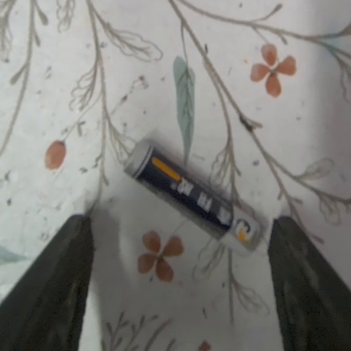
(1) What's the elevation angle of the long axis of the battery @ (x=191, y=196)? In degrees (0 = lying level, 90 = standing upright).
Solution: 5 degrees.
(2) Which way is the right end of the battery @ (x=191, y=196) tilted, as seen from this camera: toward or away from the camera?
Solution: Away.
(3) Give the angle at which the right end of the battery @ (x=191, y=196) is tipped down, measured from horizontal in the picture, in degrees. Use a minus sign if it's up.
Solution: 37
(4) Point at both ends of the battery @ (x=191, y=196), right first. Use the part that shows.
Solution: (x=256, y=246) and (x=132, y=151)
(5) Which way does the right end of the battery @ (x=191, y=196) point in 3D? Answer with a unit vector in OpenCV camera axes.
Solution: (0.77, 0.53, 0.35)
